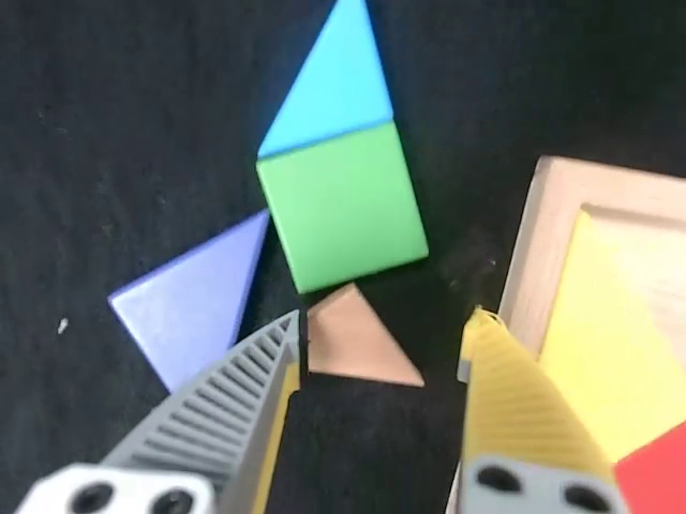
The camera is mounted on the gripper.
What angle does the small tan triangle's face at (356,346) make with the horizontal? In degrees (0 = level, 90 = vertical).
6°.
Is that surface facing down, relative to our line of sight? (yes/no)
Yes.
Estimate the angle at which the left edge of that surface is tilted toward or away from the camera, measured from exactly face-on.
1° toward the camera.
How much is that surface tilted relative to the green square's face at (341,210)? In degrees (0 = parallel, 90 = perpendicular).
8°.
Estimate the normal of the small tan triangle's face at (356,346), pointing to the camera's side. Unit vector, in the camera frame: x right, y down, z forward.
[-0.01, 0.33, -0.94]
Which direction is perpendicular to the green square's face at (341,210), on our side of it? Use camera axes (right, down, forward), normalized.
[0.05, 0.22, -0.97]
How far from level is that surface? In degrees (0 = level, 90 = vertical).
1°.
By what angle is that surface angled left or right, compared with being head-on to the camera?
3° right.
